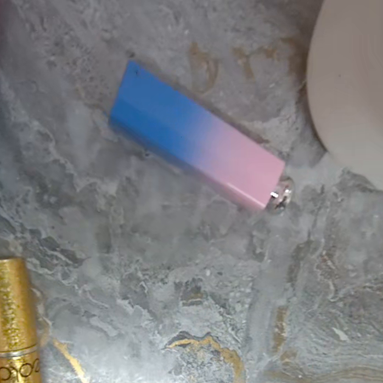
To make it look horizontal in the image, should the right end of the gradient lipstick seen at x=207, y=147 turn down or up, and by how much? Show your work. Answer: Ends: right x=288, y=199; left x=117, y=90
Result: Turn it up by 33 deg
